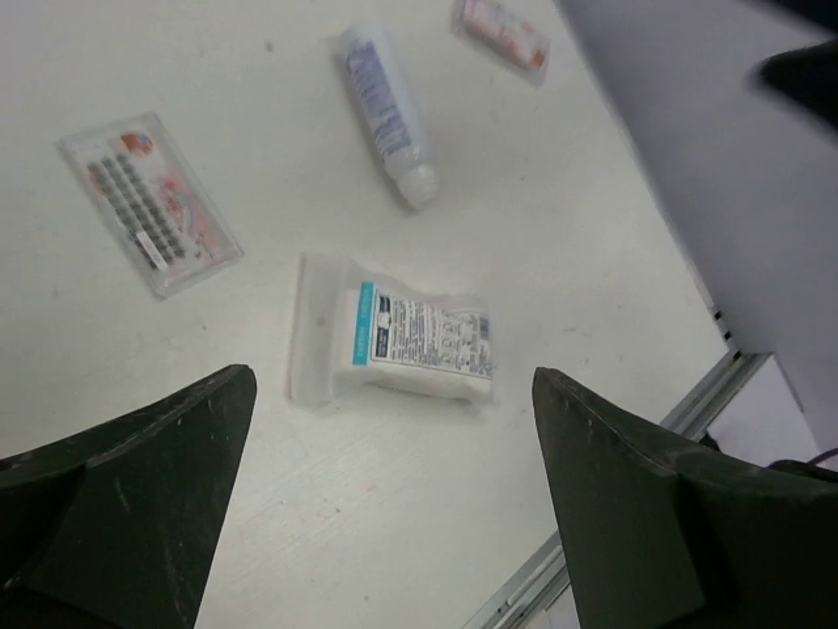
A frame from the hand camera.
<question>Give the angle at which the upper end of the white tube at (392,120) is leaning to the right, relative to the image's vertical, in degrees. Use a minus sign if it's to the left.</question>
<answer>-23</answer>
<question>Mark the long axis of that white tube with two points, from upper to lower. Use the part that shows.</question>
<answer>(352,26) and (428,205)</answer>
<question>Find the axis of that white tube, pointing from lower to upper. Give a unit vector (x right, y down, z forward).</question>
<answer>(-0.39, -0.92, -0.02)</answer>
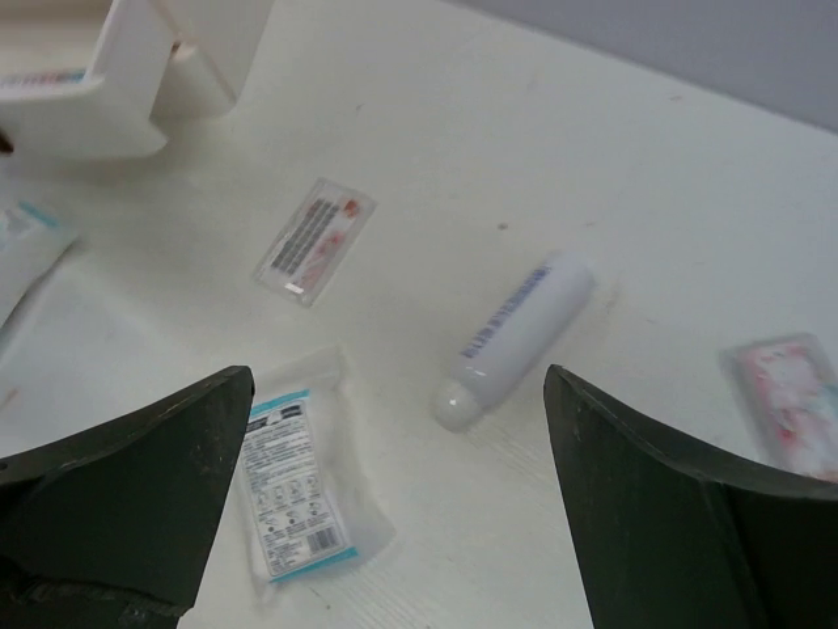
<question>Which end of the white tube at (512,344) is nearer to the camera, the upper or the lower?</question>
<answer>lower</answer>
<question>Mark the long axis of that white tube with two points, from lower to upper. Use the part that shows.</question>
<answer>(442,426) and (583,259)</answer>
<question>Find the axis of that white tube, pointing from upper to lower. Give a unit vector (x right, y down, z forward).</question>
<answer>(-0.66, 0.74, -0.16)</answer>
